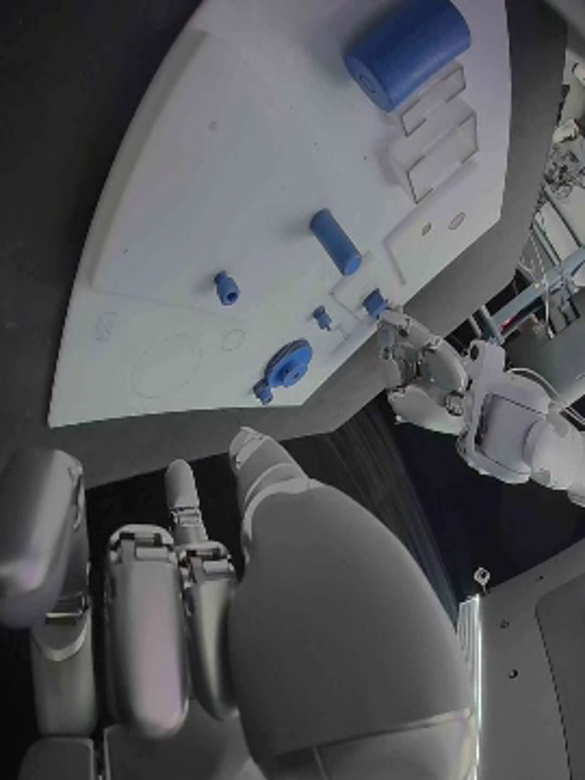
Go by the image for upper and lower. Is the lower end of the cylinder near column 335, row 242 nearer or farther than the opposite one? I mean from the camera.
nearer
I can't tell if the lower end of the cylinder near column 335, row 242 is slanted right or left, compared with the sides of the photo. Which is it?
right
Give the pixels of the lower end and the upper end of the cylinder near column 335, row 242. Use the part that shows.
column 355, row 271 and column 315, row 215
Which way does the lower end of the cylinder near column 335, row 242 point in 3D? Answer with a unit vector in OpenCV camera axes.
[0.50, 0.82, -0.29]
